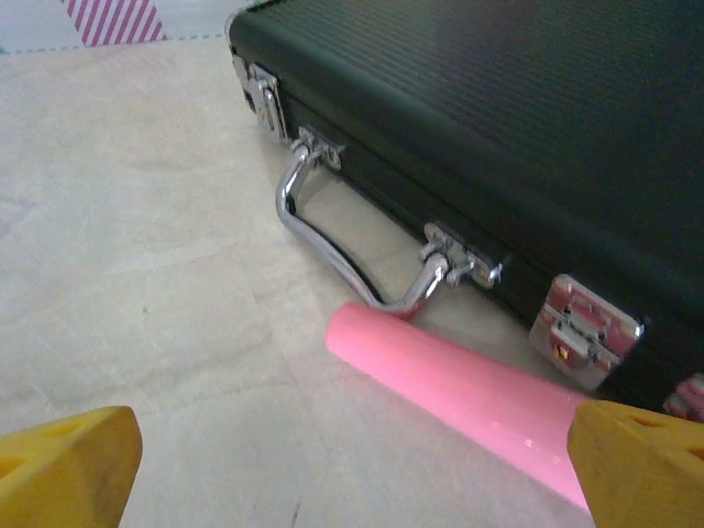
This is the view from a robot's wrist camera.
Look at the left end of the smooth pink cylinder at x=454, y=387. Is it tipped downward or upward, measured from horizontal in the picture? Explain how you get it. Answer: Ends: left x=331, y=319; right x=606, y=470
Result: Up
